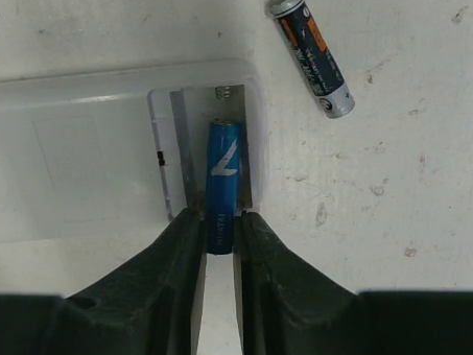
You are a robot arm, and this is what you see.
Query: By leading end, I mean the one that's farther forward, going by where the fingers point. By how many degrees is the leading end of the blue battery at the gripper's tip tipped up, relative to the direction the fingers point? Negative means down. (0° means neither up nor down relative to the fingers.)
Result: 57
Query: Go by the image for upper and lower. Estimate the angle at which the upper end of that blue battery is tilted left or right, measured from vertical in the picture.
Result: 4° right
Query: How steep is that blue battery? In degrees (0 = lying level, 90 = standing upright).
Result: 13°
